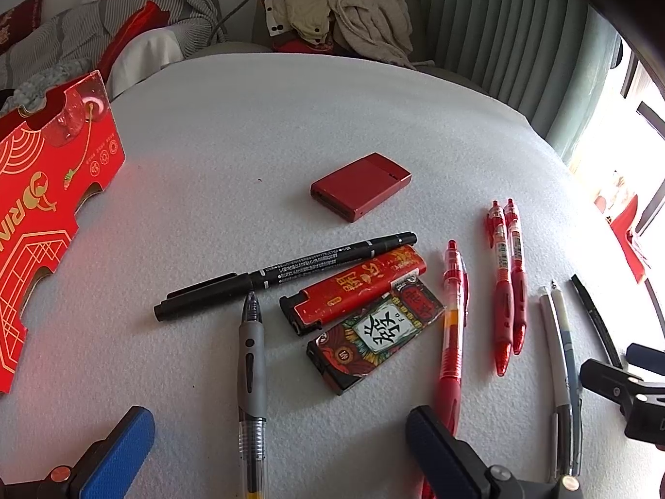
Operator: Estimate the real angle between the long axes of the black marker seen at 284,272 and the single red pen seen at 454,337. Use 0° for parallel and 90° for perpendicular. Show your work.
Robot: Ends: right 417,238; left 154,313
Axis, left to right (right, down, forward): (0.93, -0.25, 0.27)
Other ends: upper 454,239; lower 442,435
Other axis, lower to upper: (0.19, -0.79, 0.58)
Result: 58 deg.
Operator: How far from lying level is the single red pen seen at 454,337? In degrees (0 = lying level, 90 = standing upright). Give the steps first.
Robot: Ends: upper 454,239; lower 442,435
Axis, lower to upper (right, down, forward): (0.19, -0.79, 0.58)
Up: (0.10, -0.57, -0.82)
Result: 0 deg.
